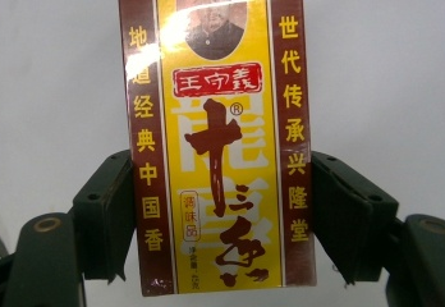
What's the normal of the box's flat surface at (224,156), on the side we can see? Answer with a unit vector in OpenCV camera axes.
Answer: (0.09, 0.01, -1.00)
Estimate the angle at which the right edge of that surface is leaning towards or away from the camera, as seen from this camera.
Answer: away from the camera by 6 degrees
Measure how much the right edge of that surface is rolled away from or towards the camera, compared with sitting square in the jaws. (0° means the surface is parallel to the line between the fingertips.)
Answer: towards the camera by 1 degree
